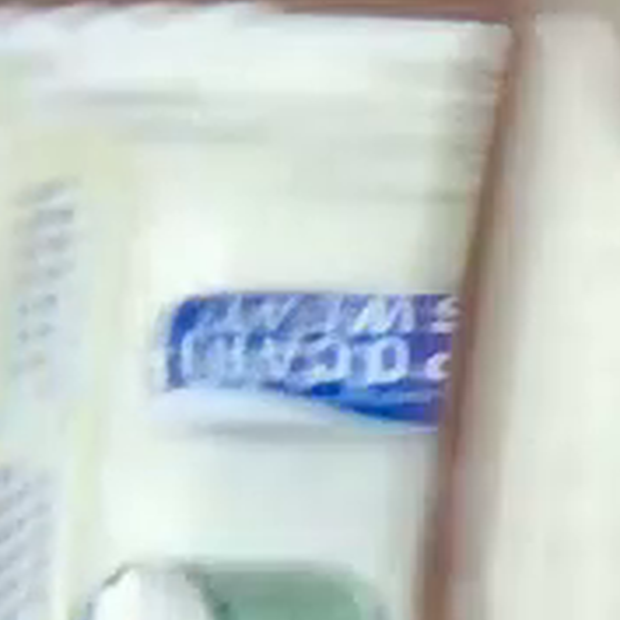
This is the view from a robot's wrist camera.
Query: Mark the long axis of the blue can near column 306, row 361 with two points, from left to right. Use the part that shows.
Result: column 156, row 366 and column 457, row 357
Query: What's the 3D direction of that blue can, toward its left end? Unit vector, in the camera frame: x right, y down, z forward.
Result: (-0.87, 0.03, 0.49)
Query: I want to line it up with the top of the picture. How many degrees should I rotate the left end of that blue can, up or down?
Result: Turn it up by 2°
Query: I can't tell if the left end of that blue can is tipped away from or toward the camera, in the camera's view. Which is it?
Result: Away from the camera
